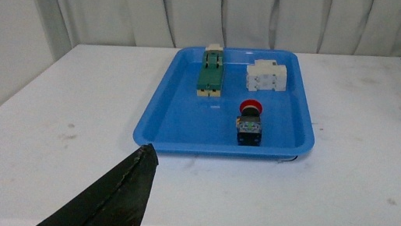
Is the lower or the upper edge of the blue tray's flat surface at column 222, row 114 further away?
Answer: The upper edge
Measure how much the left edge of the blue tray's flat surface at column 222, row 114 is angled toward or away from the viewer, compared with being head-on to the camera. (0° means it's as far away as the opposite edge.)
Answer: 2 degrees away from the viewer
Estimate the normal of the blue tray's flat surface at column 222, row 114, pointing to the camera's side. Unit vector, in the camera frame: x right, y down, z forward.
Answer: (-0.06, -0.79, -0.61)
